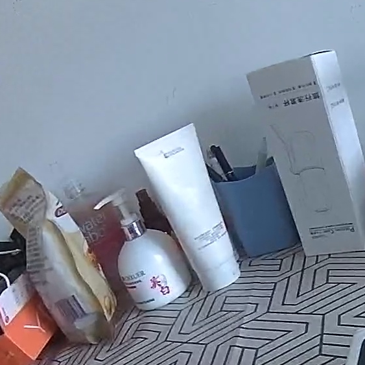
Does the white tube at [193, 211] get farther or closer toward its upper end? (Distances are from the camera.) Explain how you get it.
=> Ends: upper [164, 134]; lower [225, 288]
Axis, lower to upper (right, down, forward): [-0.38, -0.92, -0.08]
Result: Closer.
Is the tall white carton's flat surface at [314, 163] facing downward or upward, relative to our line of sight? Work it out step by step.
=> Normal (right, down, forward): [-0.53, 0.36, -0.77]
Result: Downward.
